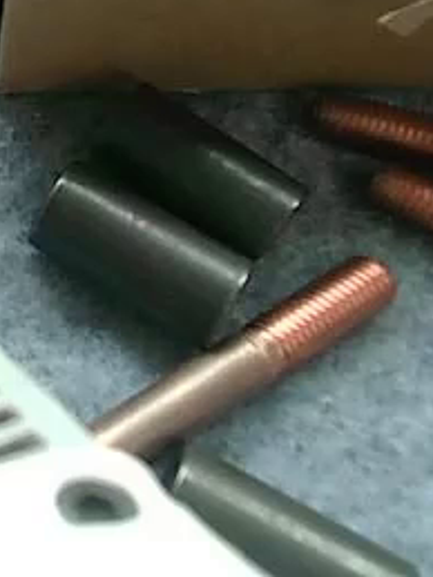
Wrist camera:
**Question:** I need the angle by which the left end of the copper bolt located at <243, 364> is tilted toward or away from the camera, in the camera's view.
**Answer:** Toward by 25 degrees.

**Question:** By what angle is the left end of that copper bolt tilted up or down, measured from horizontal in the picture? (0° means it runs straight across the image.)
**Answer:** Down by 32 degrees.

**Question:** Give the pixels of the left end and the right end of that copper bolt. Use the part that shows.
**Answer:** <105, 451> and <389, 271>

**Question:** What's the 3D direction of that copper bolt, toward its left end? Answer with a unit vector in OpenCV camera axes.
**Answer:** x=-0.75, y=0.50, z=-0.43

